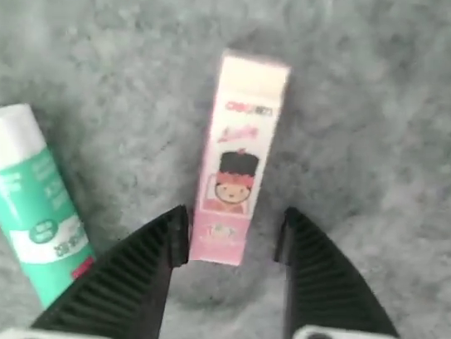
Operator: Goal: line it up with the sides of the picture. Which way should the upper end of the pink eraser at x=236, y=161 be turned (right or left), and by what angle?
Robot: Turn it left by 11 degrees
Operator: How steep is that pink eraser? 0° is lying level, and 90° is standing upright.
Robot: 9 degrees
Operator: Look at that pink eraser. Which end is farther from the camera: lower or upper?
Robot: The lower end
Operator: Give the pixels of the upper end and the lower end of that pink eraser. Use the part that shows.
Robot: x=257, y=56 and x=215, y=265
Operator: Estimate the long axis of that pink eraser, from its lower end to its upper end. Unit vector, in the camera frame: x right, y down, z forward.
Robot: (0.15, -0.82, -0.55)
